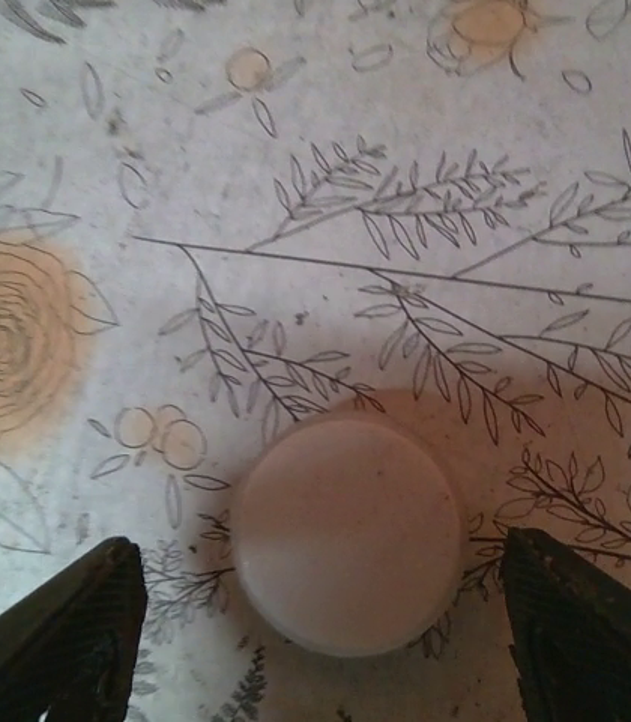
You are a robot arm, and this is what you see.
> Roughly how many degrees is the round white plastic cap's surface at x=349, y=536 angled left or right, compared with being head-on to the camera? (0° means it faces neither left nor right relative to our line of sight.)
Left by 4 degrees
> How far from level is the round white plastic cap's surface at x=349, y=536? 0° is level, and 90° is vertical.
2 degrees
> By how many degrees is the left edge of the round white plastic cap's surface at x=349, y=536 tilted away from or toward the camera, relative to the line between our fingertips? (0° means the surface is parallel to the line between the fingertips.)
Away by 7 degrees
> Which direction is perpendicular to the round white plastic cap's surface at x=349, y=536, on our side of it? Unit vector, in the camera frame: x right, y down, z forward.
[-0.13, -0.17, -0.98]
